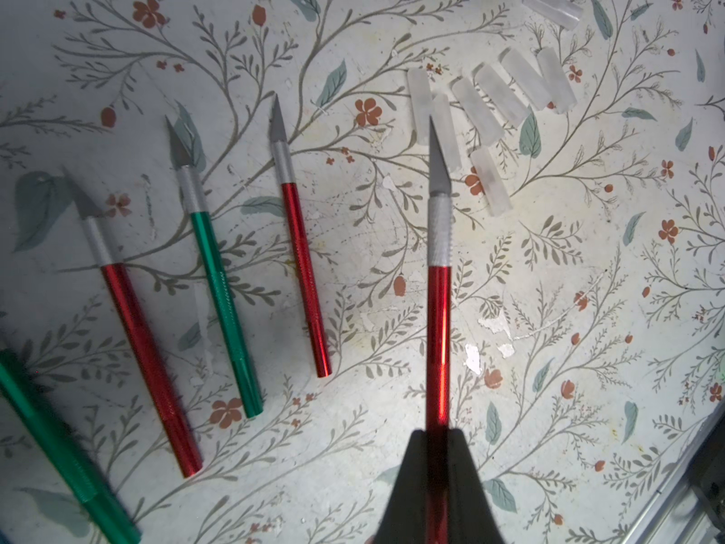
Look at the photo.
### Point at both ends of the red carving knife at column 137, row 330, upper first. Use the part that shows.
column 73, row 170 and column 195, row 473

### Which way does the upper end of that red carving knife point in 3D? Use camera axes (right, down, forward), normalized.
x=-0.34, y=-0.94, z=0.01

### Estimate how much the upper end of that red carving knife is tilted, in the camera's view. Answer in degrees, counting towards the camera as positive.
-4

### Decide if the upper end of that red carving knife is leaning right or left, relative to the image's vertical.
Left

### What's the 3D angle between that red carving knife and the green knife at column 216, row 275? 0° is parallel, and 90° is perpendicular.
4°

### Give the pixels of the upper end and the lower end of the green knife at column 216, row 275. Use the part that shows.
column 172, row 118 and column 256, row 415

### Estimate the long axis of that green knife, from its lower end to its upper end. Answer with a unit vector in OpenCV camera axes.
x=-0.27, y=-0.96, z=0.02

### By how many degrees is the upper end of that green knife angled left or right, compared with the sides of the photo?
16° left

